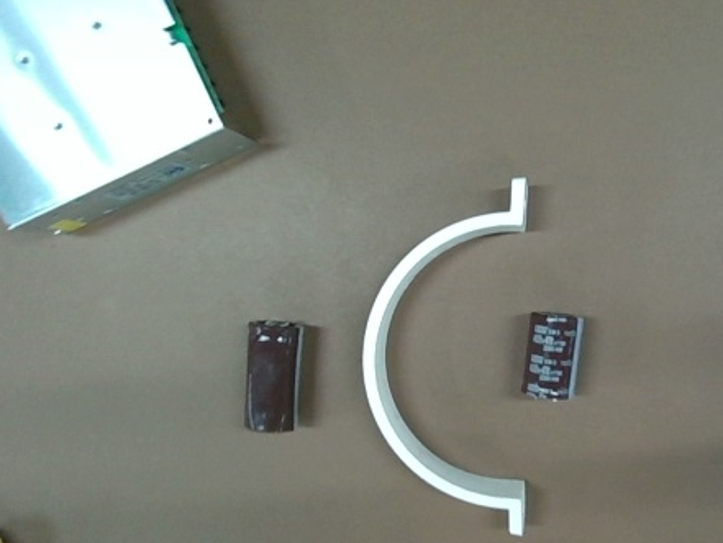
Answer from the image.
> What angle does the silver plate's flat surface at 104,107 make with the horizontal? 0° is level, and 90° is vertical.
0 degrees
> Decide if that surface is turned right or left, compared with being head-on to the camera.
Left
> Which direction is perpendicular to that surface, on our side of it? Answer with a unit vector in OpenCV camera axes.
x=-0.27, y=0.00, z=-0.96
